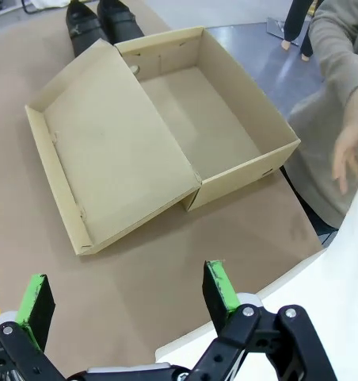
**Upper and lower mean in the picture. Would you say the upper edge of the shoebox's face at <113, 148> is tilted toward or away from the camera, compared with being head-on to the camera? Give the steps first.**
Normal (right, down, forward): (-0.37, -0.12, -0.92)
Result: Away from the camera.

